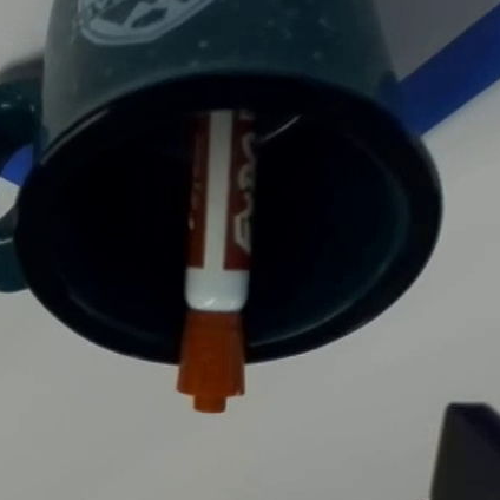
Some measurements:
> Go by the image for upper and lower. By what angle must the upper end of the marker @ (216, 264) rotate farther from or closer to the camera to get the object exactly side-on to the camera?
Turn it 6 degrees farther from the camera
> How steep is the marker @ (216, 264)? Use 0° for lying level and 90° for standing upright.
44 degrees
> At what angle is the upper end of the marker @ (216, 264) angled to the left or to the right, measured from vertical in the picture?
3 degrees right
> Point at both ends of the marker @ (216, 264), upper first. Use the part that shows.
(224, 111) and (208, 412)
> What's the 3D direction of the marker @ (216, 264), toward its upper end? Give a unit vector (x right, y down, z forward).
(0.05, -1.00, -0.08)
